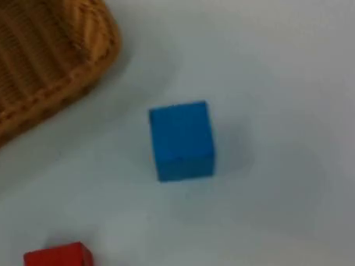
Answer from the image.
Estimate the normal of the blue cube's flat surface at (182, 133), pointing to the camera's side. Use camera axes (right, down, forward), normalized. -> [-0.02, -0.42, -0.91]
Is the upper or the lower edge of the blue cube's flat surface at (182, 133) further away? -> Upper.
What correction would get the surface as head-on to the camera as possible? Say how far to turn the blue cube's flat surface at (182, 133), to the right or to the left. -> Turn it 1° right.
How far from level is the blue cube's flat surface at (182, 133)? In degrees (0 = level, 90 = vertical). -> 1°.
